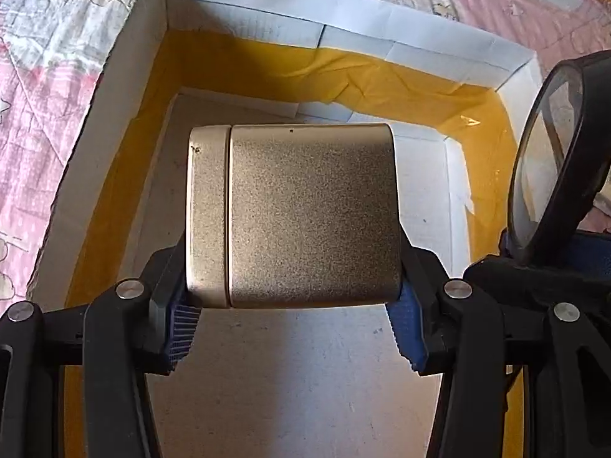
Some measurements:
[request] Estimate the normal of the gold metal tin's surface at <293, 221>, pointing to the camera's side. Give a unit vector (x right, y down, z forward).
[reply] [0.04, -0.04, -1.00]
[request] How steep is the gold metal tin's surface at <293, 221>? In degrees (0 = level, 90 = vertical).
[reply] 14 degrees
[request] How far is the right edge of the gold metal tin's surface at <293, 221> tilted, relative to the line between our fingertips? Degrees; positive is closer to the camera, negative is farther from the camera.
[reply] 0
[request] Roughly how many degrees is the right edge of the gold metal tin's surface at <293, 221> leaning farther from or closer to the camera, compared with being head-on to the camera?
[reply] Farther from the camera by 1 degree
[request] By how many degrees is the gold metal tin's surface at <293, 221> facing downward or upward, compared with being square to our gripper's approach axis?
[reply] Upward by 34 degrees
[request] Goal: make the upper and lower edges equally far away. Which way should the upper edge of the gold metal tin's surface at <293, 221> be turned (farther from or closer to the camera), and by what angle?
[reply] Turn it closer to the camera by 3 degrees
